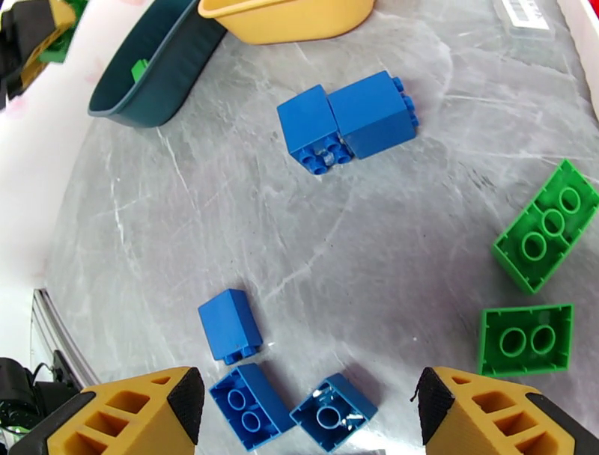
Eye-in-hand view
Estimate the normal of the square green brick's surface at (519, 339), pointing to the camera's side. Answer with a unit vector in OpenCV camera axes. (-0.50, -0.17, -0.85)
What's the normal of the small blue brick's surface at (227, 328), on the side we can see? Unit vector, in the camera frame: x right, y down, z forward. (-0.46, -0.23, -0.85)
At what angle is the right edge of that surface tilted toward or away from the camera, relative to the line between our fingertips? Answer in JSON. {"direction": "toward", "degrees": 26}
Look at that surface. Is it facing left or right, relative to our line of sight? Left.
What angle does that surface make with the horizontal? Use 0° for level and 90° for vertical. 0°.
